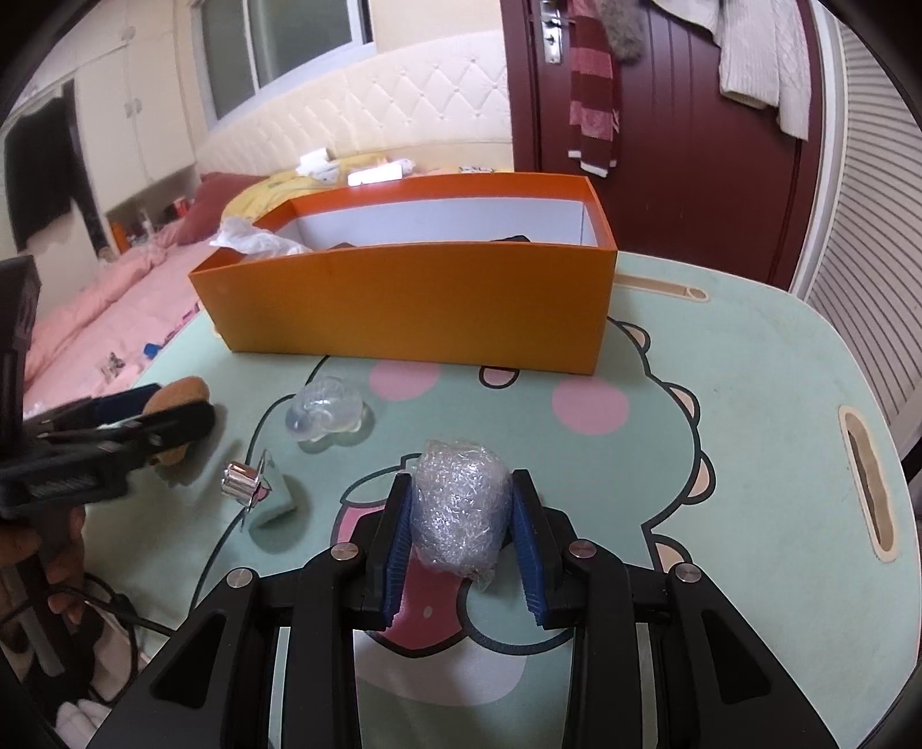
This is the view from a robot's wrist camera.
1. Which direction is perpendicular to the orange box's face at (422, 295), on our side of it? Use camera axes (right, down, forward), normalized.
(-0.20, 0.73, -0.65)
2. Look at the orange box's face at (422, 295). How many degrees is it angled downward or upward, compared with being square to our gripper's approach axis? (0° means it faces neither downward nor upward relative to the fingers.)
36 degrees downward
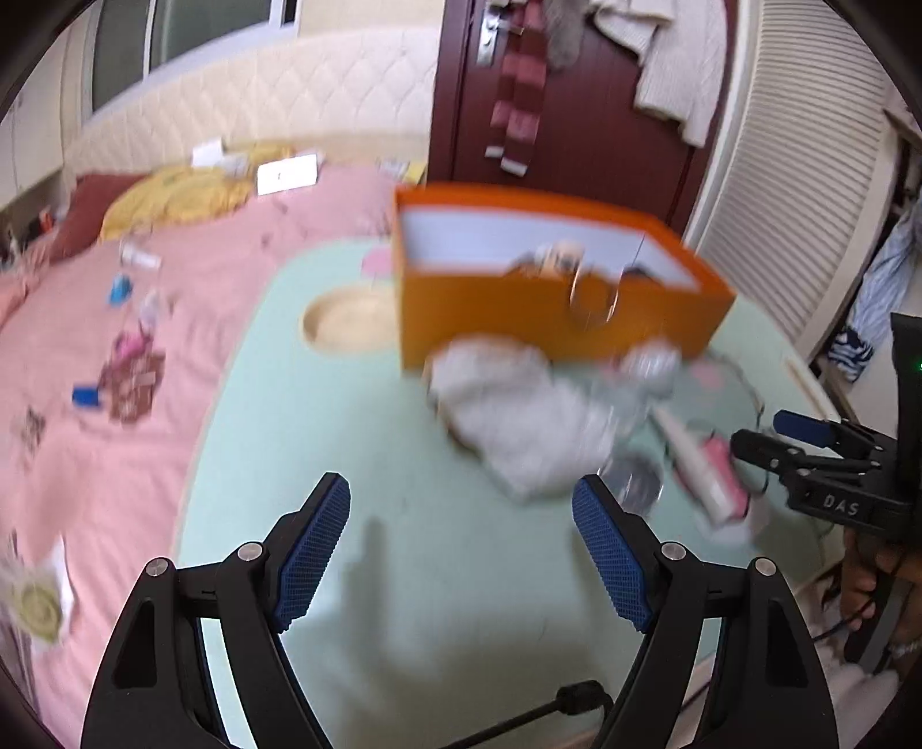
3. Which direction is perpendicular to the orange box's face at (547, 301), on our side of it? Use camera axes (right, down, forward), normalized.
(0.18, 0.75, -0.63)
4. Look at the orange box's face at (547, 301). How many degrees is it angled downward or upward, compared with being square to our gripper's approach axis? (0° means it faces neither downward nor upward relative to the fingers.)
36 degrees downward
